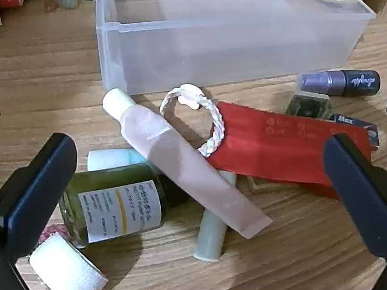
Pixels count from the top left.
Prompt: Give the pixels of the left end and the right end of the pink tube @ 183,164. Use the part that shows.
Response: 109,90 and 262,232

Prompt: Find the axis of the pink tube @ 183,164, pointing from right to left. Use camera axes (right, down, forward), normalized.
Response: (-0.68, -0.61, 0.41)

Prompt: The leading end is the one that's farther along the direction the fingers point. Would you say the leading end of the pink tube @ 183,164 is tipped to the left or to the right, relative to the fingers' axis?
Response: Left

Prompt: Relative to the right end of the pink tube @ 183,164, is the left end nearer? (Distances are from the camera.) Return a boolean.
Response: False

